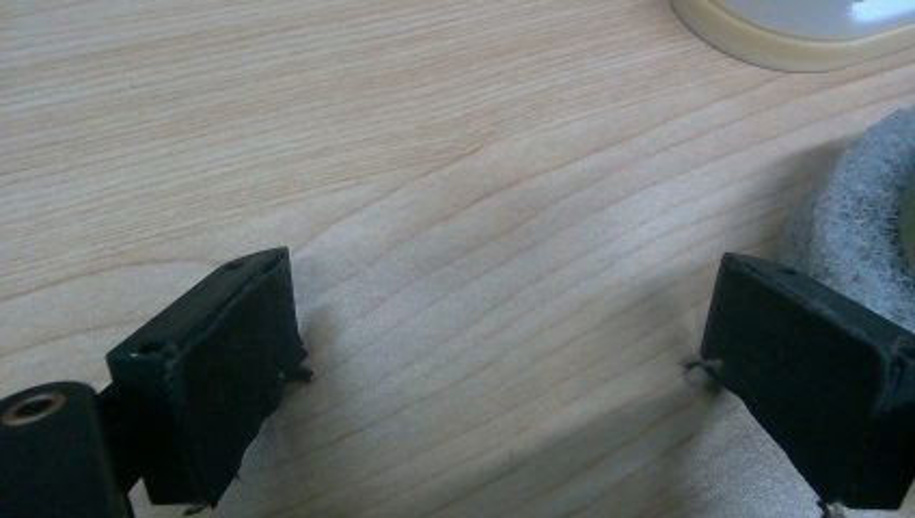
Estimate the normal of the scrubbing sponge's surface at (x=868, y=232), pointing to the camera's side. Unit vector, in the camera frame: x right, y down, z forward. (-0.11, -0.42, -0.90)
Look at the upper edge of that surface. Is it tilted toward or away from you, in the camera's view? Away from me.
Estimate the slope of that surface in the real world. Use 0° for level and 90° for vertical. 7 degrees.
